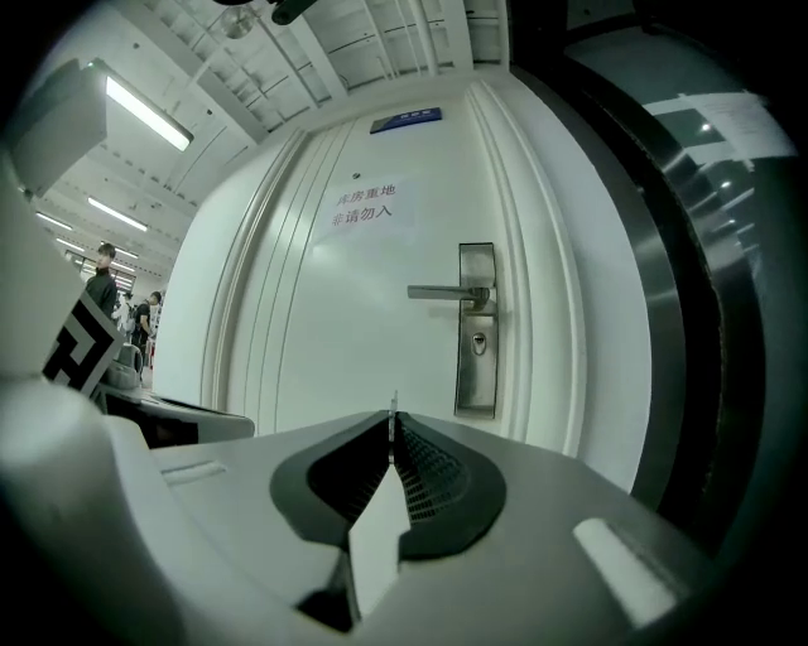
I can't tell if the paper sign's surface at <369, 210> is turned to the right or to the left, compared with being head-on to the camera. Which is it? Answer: left
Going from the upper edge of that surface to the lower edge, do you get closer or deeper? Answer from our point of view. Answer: closer
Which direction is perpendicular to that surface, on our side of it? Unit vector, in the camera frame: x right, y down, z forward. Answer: [-0.26, -0.18, -0.95]
